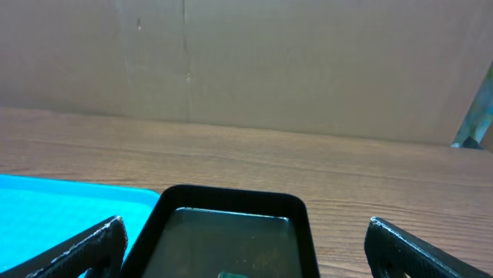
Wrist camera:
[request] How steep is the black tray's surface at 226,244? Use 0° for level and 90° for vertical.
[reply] 2°.
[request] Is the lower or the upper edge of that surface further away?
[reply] The upper edge.
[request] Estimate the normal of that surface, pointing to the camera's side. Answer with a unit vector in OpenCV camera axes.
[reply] x=0.06, y=-0.88, z=-0.46
